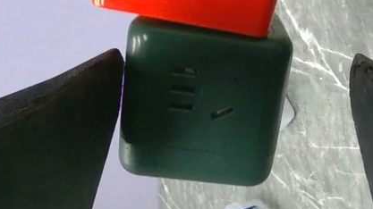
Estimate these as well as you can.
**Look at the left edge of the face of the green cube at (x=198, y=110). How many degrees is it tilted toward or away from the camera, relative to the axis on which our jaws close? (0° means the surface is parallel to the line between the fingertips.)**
toward by 2 degrees

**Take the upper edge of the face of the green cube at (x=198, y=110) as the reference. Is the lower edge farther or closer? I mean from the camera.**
farther

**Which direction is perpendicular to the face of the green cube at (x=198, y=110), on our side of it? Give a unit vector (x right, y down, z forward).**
(-0.12, 0.43, -0.89)

